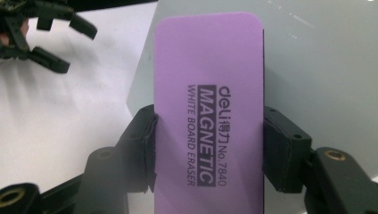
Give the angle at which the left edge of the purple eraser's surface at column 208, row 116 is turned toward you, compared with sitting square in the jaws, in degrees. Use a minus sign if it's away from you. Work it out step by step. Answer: Normal (right, down, forward): (-0.15, 0.00, -0.99)
Line between the fingertips: (1.00, 0.01, 0.01)
Result: -9
